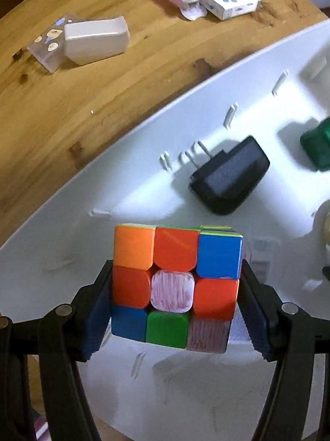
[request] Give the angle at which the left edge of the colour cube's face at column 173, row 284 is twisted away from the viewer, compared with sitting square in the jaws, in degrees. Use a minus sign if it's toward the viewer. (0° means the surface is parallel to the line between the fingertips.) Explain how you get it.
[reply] Normal (right, down, forward): (-0.21, 0.01, -0.98)
Line between the fingertips: (1.00, 0.01, -0.03)
Result: 11
